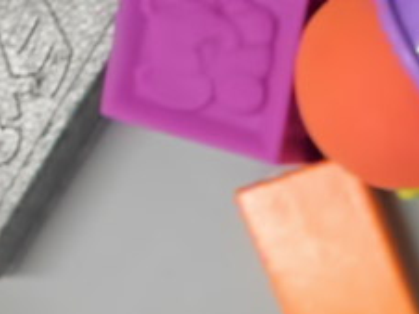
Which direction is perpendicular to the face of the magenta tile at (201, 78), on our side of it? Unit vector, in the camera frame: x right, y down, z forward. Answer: (-0.32, -0.05, -0.95)
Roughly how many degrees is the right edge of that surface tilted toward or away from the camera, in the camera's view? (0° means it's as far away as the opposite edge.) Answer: toward by 19 degrees
